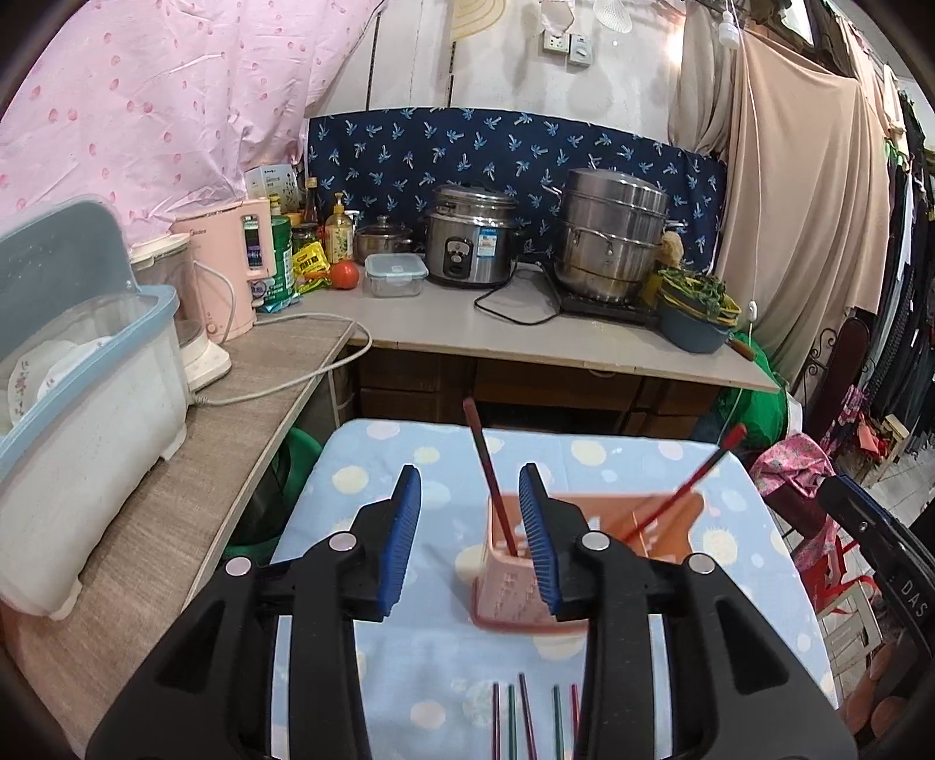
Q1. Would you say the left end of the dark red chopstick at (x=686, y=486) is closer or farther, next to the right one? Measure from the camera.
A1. Farther

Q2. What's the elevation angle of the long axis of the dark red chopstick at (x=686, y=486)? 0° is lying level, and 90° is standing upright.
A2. 62°

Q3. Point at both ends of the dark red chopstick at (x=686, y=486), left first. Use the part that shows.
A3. (x=623, y=540) and (x=744, y=426)

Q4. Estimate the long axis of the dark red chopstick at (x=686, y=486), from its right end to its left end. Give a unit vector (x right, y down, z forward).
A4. (-0.52, 0.74, 0.42)

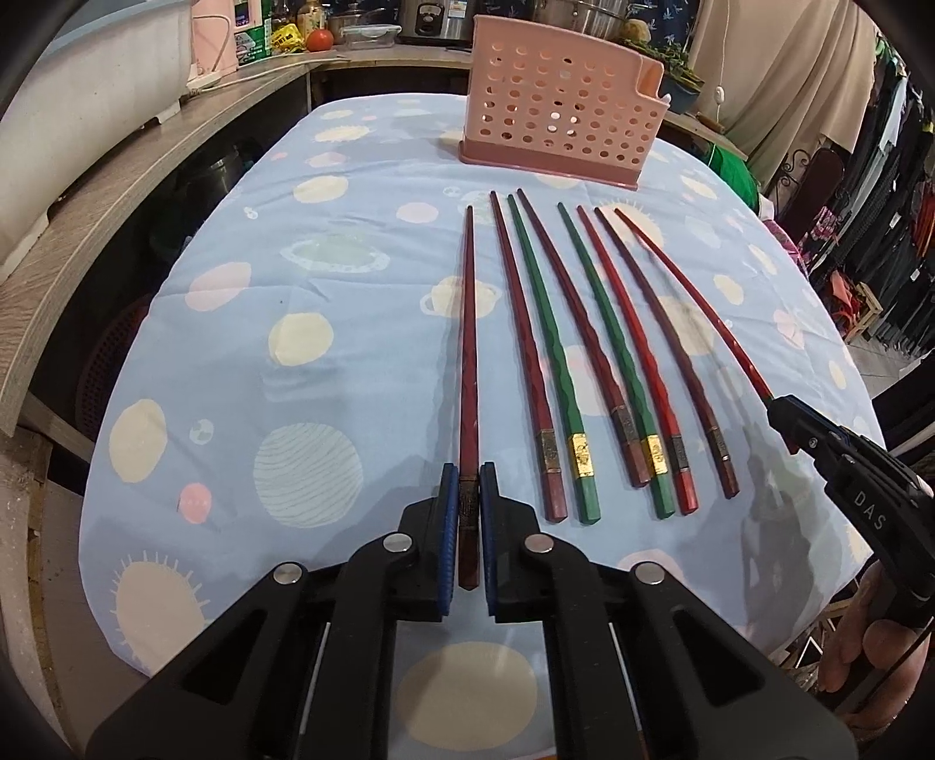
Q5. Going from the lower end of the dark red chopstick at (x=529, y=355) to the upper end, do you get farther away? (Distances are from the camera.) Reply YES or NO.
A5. YES

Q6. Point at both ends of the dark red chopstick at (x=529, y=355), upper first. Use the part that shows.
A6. (x=491, y=191) and (x=558, y=521)

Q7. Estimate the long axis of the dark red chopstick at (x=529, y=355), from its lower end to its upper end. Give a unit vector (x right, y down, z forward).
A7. (-0.07, -0.86, 0.51)

